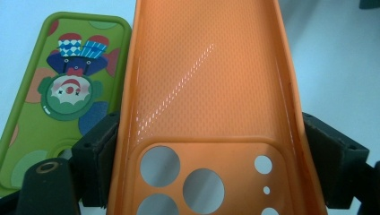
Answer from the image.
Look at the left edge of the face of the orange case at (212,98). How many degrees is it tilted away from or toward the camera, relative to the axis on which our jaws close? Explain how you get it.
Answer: Normal (right, down, forward): x=0.04, y=-0.37, z=-0.93
Line between the fingertips: x=1.00, y=0.00, z=0.00
Result: toward by 2°
